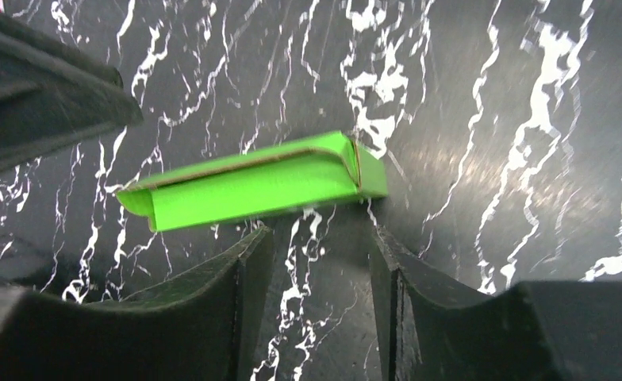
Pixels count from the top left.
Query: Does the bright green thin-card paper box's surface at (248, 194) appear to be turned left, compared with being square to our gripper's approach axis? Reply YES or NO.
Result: YES
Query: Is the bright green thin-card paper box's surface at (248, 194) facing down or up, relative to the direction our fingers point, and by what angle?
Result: 42° up
